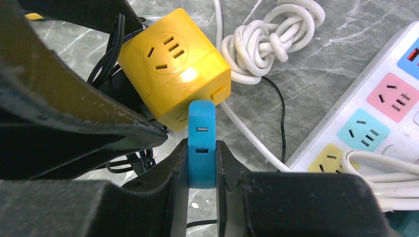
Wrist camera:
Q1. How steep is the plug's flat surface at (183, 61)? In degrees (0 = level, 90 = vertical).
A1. 8°

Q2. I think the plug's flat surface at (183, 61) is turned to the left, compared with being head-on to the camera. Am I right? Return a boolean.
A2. True

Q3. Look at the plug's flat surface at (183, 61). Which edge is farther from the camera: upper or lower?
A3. Upper

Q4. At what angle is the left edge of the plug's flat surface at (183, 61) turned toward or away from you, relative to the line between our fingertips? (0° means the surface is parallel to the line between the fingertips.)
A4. 3° away

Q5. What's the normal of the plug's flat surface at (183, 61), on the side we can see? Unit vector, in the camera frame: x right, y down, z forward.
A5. x=-0.09, y=-0.17, z=-0.98

